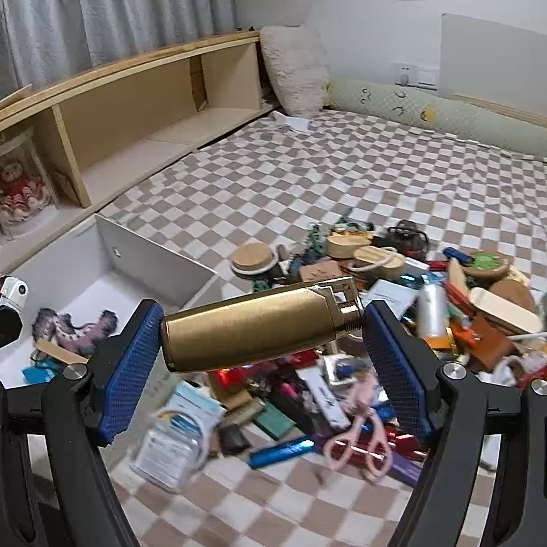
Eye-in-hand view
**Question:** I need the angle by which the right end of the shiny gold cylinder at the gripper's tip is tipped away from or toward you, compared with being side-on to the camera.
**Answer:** 4 degrees away from me.

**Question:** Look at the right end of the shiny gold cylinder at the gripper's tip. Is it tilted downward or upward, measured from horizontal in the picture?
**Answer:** Upward.

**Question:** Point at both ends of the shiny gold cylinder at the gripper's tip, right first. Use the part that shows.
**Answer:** (x=359, y=297) and (x=162, y=349)

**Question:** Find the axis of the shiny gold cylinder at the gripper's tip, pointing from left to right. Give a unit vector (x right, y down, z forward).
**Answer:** (0.96, -0.25, 0.14)

